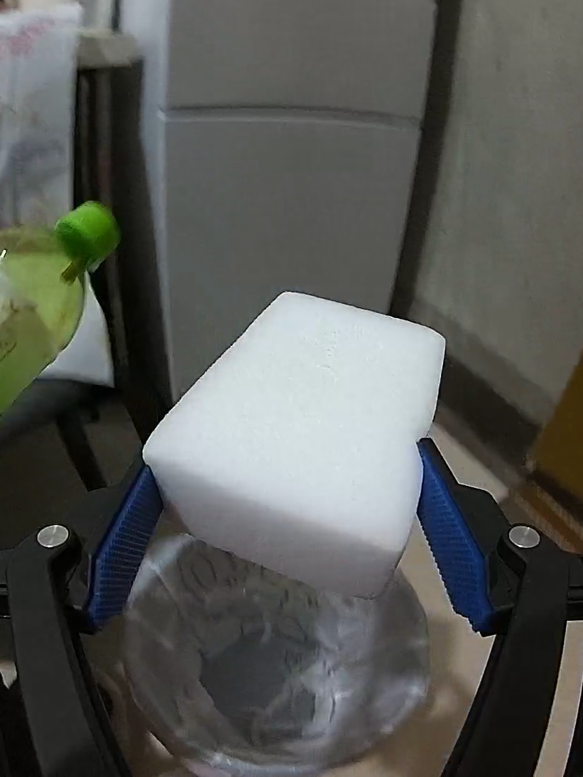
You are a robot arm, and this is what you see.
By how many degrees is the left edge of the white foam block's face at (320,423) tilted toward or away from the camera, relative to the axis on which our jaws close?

5° toward the camera

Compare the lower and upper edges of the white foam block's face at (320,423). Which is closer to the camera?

the lower edge

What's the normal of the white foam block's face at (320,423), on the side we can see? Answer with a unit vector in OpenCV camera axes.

x=0.09, y=-0.76, z=-0.64

